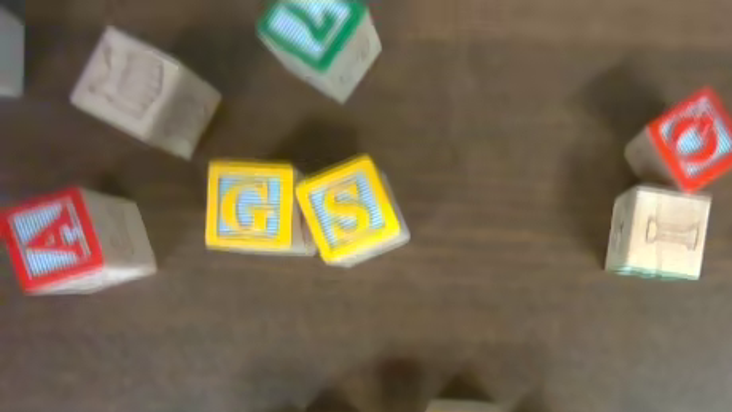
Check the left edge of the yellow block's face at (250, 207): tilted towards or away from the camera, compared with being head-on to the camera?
away
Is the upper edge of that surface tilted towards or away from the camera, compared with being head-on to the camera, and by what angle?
7° away
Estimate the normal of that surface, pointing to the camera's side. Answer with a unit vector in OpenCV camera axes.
(-0.23, -0.13, -0.96)
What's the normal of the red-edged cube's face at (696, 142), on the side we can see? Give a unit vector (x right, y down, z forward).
(-0.21, -0.13, -0.97)
